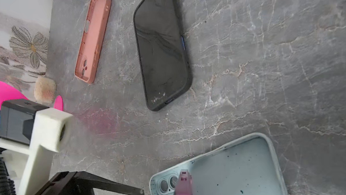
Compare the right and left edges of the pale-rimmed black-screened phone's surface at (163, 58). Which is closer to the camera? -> right
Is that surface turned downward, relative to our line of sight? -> nope
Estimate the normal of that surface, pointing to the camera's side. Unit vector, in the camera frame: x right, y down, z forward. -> (-0.68, -0.25, -0.69)
